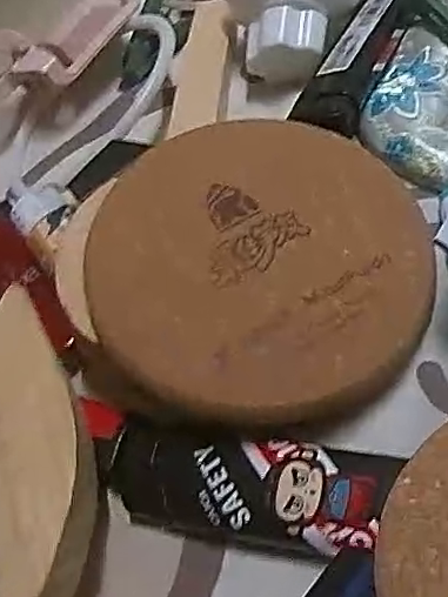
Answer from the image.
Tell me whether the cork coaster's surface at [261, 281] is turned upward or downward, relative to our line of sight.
Up
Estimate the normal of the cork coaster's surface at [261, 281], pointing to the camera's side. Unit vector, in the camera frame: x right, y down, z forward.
x=-0.04, y=-0.57, z=-0.82
